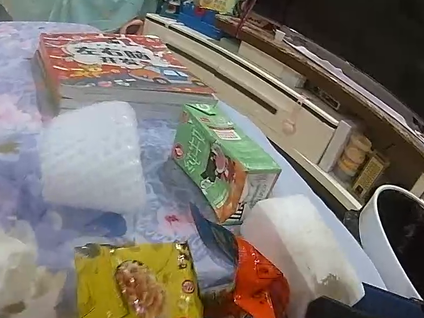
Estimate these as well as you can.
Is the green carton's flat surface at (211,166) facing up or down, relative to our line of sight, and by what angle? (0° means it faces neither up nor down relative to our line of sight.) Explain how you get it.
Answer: Normal (right, down, forward): x=-0.79, y=0.04, z=-0.61
Result: 5° down
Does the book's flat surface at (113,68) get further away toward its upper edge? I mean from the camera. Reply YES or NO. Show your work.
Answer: Normal (right, down, forward): x=0.36, y=-0.79, z=-0.50
Result: YES
